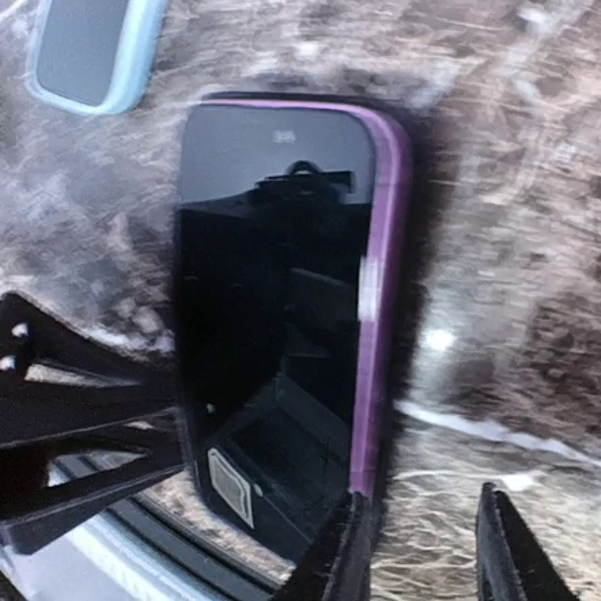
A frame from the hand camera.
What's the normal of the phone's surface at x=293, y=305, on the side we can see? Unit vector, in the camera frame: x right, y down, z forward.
x=-0.57, y=0.25, z=-0.78
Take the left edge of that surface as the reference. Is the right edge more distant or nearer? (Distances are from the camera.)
Nearer.
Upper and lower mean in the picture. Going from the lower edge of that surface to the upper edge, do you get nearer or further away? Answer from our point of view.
Nearer.
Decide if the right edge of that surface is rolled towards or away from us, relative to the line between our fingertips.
Towards.
